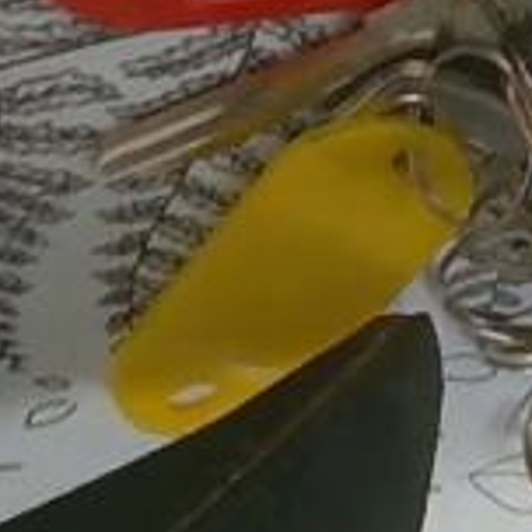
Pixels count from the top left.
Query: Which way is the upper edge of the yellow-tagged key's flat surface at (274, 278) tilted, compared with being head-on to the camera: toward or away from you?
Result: toward me
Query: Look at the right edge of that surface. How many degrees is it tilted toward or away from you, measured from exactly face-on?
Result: away from me by 8 degrees
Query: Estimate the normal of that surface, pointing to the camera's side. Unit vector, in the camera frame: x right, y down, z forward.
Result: (0.10, 0.66, -0.74)
